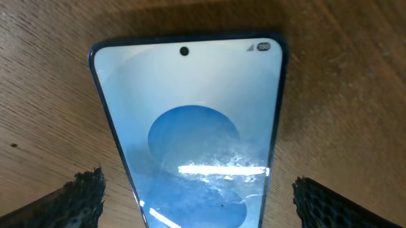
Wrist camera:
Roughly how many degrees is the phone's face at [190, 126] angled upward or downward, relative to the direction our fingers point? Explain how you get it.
Normal (right, down, forward): [-0.02, 0.50, -0.86]
Fingers: [0.01, -0.44, 0.90]
Result: 4° down
